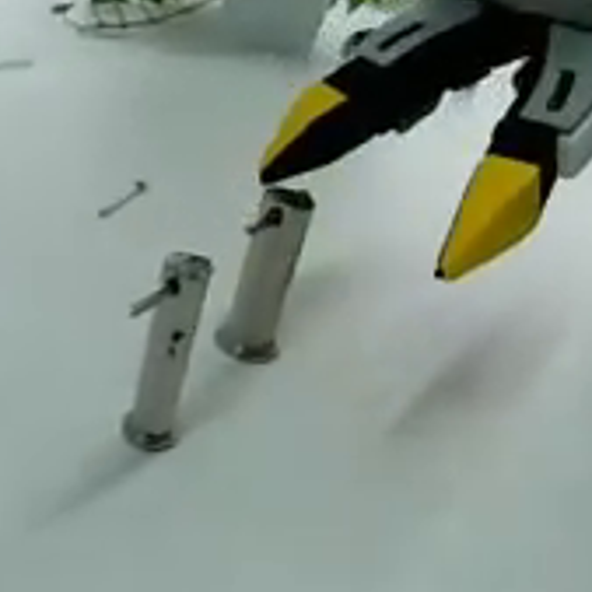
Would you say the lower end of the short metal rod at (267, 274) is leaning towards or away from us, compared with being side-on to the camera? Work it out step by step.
Ends: lower (240, 359); upper (292, 189)
Axis, upper to lower (right, down, forward): (-0.28, 0.85, 0.45)
Result: away
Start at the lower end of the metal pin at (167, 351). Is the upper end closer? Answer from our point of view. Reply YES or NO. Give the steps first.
Ends: upper (188, 253); lower (147, 450)
Axis, lower to upper (right, down, forward): (0.26, -0.84, -0.48)
Result: YES
